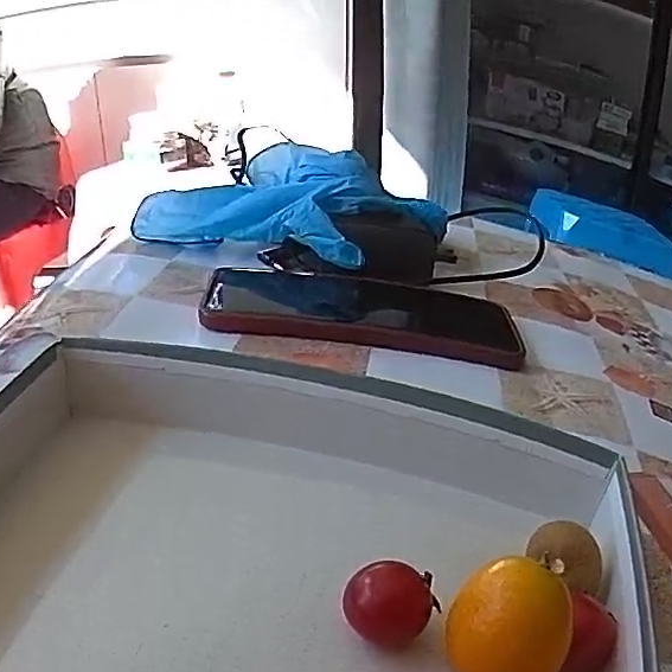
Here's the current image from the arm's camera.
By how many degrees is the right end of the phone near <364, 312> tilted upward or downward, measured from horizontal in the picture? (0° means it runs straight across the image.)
8 deg down

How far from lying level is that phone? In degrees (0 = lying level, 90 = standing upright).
0 deg

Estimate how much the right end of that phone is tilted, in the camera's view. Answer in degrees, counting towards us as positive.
-3

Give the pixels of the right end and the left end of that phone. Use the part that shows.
<527, 344> and <198, 297>

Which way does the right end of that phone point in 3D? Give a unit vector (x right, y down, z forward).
x=0.99, y=0.10, z=0.02

